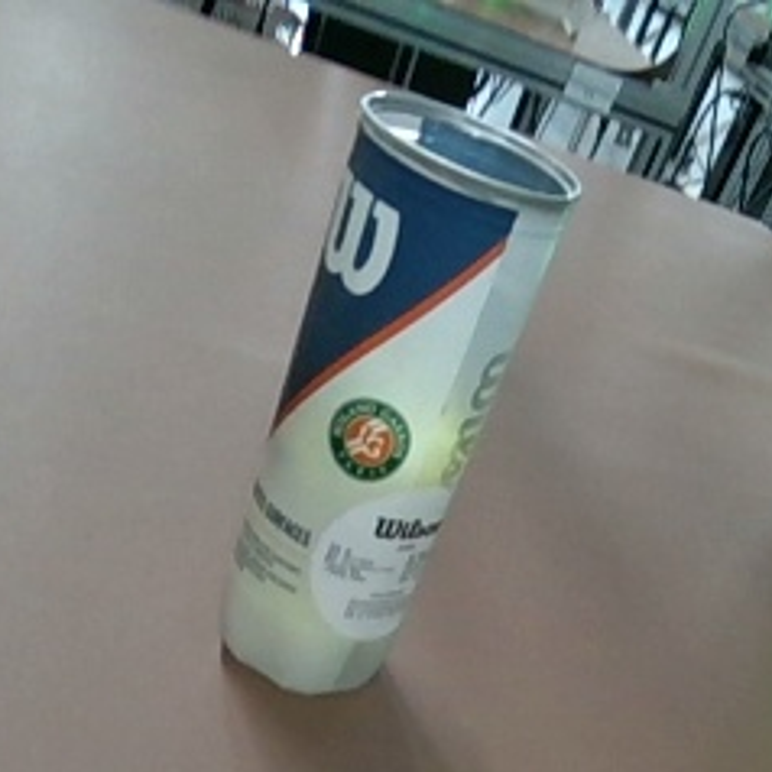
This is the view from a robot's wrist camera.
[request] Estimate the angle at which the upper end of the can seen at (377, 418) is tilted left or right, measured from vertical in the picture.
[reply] right by 20 degrees
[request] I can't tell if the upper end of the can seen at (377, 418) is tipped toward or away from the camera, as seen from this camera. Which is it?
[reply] toward the camera
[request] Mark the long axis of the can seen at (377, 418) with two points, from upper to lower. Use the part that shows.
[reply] (486, 123) and (280, 684)
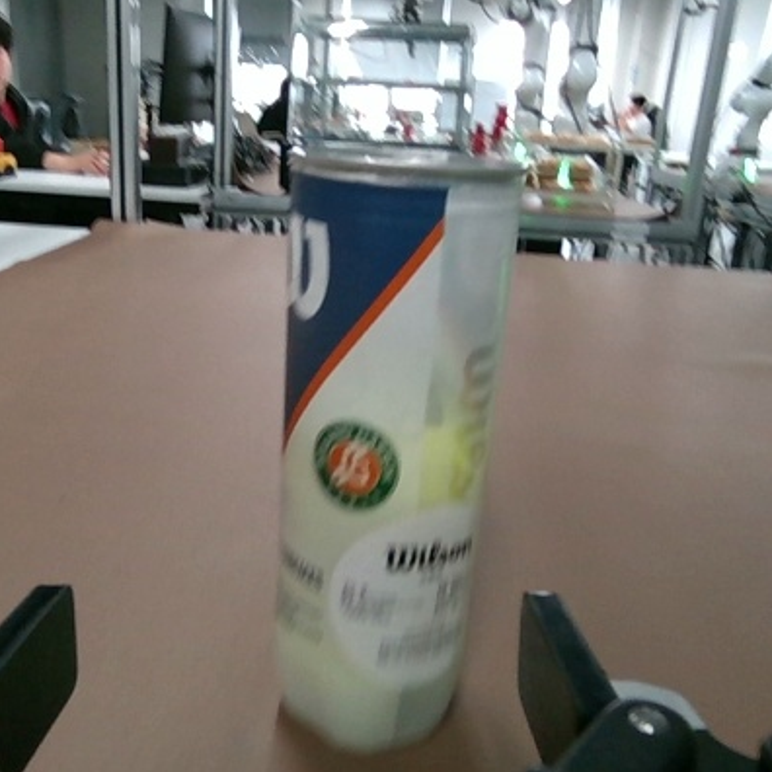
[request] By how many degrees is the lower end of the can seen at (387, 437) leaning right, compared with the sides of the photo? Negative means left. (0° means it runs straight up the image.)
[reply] -5
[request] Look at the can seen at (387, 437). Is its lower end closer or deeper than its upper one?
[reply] deeper
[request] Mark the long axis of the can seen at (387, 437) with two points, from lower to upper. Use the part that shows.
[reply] (359, 749) and (412, 149)
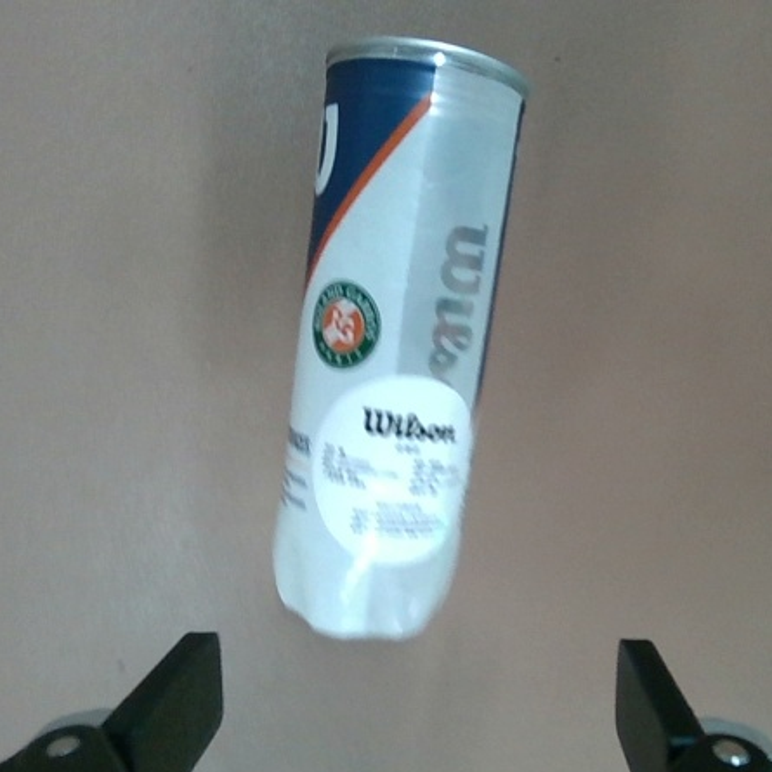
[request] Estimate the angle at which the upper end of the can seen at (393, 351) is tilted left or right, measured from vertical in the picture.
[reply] right by 7 degrees
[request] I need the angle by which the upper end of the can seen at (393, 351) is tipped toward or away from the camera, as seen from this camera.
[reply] toward the camera by 6 degrees
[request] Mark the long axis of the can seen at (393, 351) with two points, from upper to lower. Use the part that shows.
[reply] (432, 41) and (357, 639)
